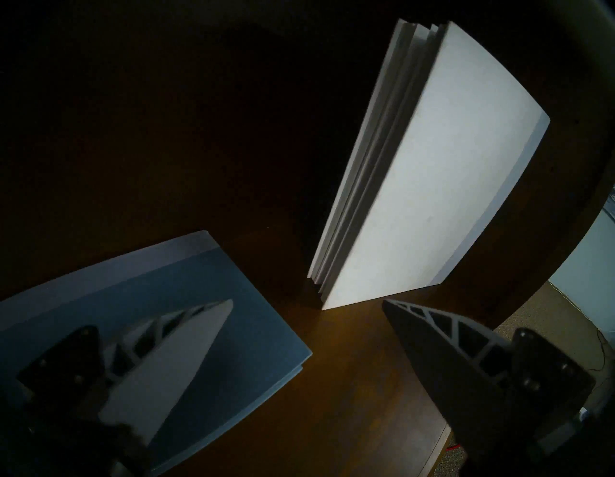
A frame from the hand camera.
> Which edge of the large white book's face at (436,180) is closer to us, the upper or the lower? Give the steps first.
Normal (right, down, forward): [0.36, 0.65, -0.67]
Result: upper
